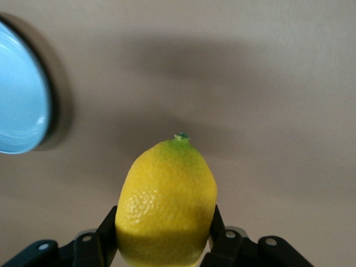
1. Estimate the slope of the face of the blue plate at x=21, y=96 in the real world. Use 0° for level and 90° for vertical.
2°
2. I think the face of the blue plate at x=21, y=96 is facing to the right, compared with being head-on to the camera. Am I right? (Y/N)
N
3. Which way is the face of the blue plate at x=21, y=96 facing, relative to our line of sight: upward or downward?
Down
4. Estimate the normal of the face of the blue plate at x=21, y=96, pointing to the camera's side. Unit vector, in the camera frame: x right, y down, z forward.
x=-0.28, y=0.34, z=-0.90
